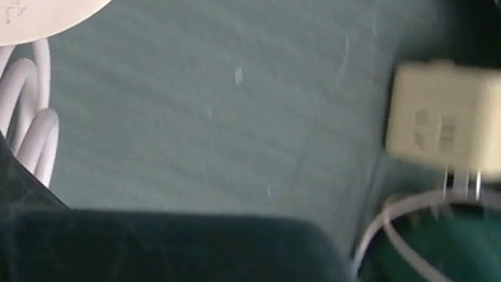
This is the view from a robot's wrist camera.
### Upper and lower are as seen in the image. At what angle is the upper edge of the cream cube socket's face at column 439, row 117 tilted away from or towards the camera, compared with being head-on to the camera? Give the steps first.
Normal (right, down, forward): (-0.68, 0.03, -0.73)
Result: 1° towards the camera

